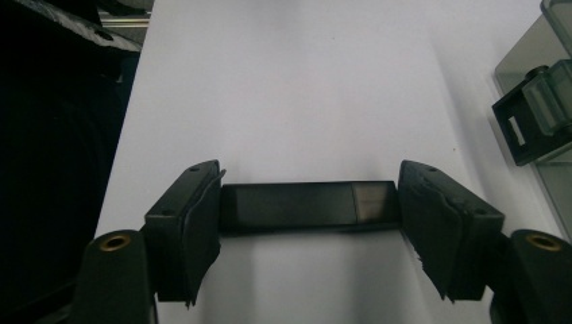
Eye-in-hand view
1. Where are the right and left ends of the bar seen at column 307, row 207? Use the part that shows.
column 398, row 205 and column 219, row 209
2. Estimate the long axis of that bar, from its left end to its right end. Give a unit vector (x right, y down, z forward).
[1.00, -0.01, 0.04]
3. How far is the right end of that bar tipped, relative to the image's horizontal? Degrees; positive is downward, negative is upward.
-1
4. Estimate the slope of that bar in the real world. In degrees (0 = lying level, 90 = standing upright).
2°
